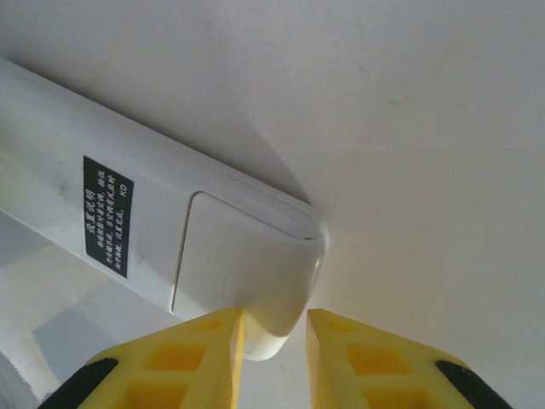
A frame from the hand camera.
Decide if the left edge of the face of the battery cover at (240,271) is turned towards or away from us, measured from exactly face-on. away
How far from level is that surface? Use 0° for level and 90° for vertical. 5 degrees
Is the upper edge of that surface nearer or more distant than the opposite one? nearer
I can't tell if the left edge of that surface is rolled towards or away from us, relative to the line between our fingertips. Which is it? away
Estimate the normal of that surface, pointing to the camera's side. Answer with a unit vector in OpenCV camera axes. [-0.35, 0.38, -0.86]
